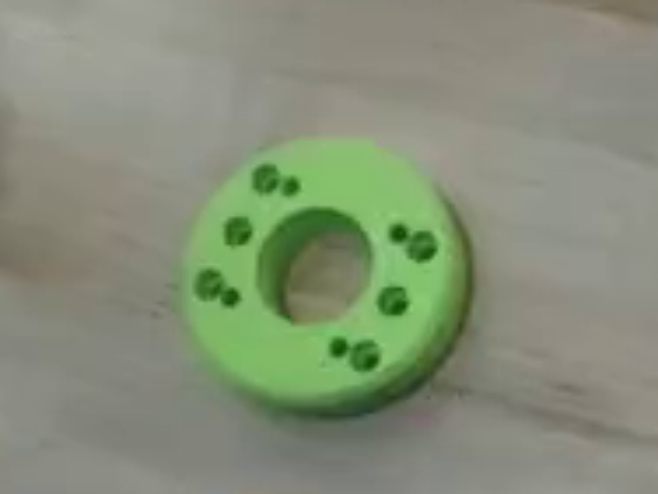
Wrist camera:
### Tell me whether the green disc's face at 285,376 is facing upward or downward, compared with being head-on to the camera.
Upward

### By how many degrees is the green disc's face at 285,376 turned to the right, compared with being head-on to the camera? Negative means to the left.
-21

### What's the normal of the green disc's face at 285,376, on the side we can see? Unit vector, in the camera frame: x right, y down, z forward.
[-0.31, -0.36, -0.88]

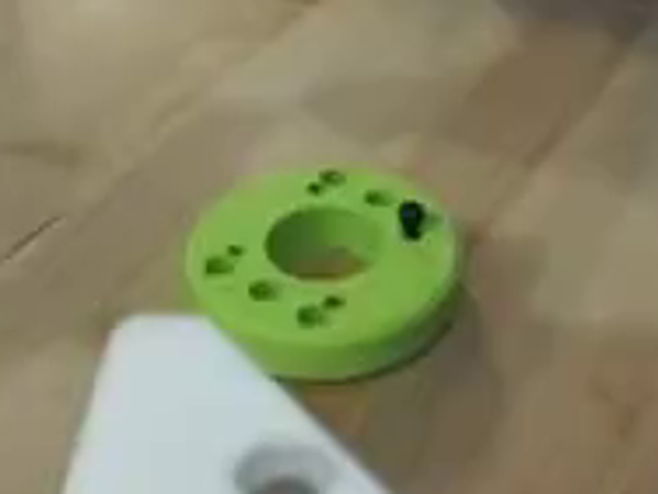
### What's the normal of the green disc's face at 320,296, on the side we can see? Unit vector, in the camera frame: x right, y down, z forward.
[-0.05, -0.75, -0.66]

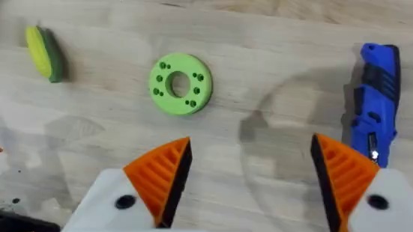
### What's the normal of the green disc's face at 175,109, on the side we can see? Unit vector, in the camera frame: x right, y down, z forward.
[-0.28, 0.05, -0.96]

